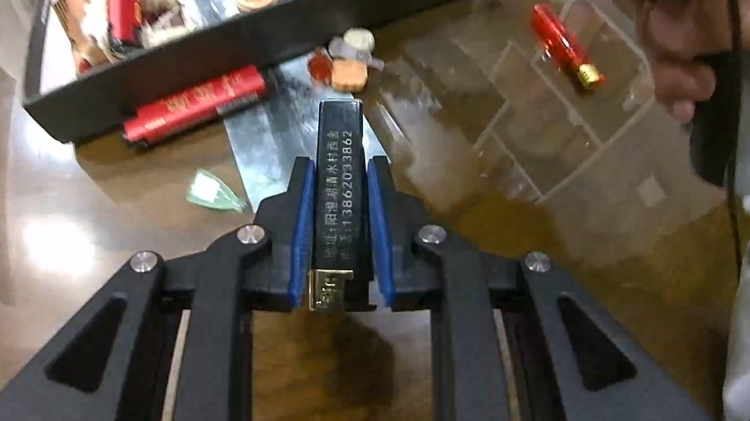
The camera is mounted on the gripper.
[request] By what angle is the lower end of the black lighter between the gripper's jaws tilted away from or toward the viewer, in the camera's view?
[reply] 25 degrees toward the viewer
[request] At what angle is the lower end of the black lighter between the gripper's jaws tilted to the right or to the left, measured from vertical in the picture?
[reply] 2 degrees to the left
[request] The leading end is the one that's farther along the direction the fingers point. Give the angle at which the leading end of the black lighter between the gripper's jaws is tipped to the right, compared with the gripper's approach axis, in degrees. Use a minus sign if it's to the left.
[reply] 3
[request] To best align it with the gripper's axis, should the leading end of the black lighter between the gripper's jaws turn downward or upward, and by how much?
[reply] turn it 31 degrees downward
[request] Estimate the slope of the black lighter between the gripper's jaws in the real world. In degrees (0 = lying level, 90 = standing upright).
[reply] 4 degrees
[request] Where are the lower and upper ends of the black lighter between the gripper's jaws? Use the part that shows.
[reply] (x=334, y=313) and (x=344, y=96)
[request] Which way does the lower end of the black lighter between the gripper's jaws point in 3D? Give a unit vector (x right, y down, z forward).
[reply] [0.02, 0.93, -0.37]
